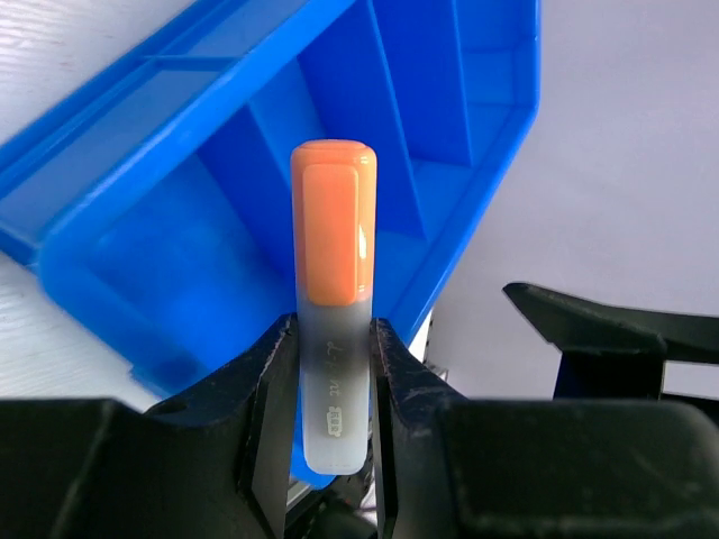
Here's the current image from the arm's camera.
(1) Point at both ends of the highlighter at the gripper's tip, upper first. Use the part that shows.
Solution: (x=332, y=140) and (x=336, y=474)
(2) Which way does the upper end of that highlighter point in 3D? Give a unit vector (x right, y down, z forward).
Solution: x=0.01, y=-0.90, z=-0.43
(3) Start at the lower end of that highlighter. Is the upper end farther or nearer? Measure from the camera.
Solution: nearer
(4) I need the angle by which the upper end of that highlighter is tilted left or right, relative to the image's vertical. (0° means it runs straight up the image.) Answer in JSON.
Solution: {"direction": "left", "degrees": 1}
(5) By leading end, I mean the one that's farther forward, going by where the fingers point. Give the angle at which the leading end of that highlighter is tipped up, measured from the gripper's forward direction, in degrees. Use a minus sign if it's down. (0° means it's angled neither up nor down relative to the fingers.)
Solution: 65
